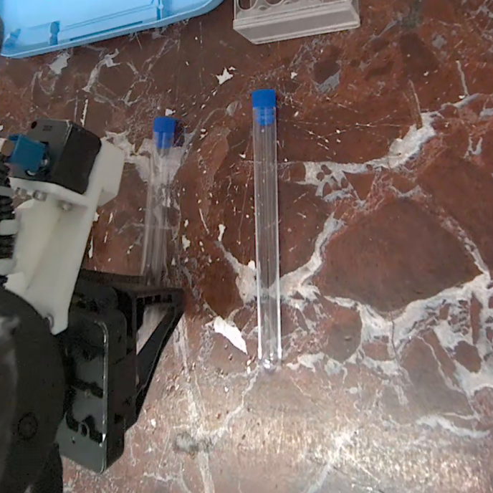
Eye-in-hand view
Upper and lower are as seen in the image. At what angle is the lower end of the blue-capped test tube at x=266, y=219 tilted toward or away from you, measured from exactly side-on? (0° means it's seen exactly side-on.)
3 degrees away from me

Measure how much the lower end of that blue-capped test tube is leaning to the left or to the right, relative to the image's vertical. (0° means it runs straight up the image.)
2 degrees to the right

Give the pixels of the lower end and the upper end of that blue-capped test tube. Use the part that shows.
x=271, y=368 and x=262, y=89

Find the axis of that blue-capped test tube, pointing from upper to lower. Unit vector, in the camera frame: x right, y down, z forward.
(0.03, 1.00, 0.09)

